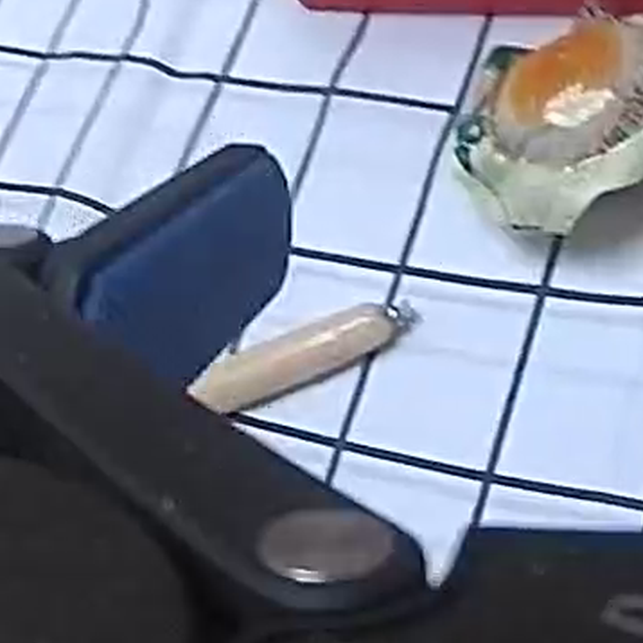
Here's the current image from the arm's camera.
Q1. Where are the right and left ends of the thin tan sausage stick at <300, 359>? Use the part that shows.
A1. <406, 313> and <194, 402>

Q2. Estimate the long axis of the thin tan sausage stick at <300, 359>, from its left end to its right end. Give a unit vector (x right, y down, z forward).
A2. x=0.88, y=-0.39, z=-0.26

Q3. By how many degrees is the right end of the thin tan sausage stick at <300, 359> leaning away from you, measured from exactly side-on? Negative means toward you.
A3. -17

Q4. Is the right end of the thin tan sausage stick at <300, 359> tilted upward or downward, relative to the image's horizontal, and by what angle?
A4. upward by 23°

